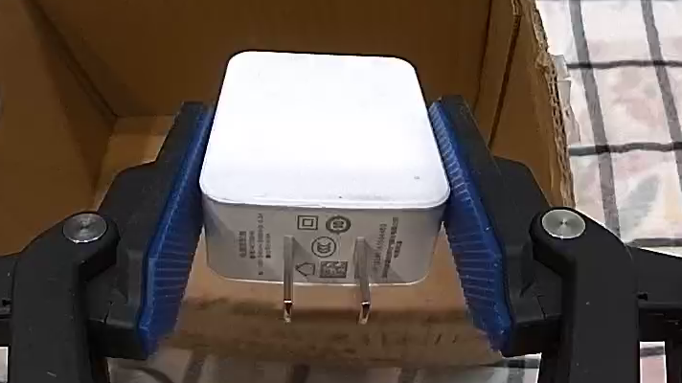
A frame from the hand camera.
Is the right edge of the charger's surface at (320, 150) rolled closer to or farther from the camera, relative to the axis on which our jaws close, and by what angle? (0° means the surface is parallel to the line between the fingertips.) 2° farther from the camera.
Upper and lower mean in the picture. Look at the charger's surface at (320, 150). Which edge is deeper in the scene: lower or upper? The upper edge.
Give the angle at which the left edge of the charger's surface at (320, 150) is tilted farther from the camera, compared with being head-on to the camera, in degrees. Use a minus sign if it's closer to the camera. -3
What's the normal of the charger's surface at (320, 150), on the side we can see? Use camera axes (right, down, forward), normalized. x=0.07, y=-0.64, z=-0.77
